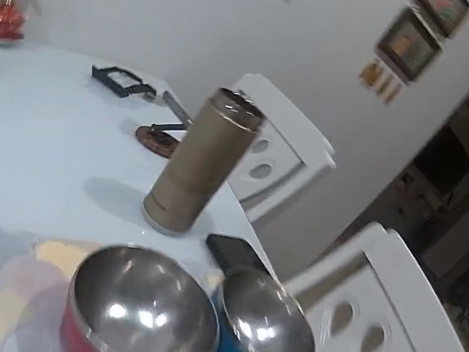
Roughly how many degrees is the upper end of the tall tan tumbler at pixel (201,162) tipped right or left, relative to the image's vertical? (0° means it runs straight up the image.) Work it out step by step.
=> Ends: upper (244,96); lower (158,230)
Result: 33 degrees right
